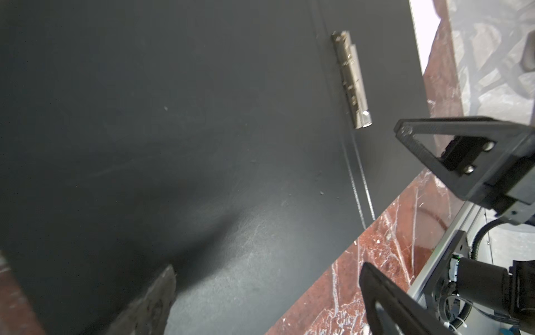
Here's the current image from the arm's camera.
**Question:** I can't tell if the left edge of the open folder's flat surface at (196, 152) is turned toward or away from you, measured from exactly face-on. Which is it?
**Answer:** toward

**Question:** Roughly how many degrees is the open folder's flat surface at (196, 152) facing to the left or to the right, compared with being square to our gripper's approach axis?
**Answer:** right by 35°

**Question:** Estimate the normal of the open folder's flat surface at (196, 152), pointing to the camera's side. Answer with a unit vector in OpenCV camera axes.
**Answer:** x=0.53, y=-0.05, z=-0.85

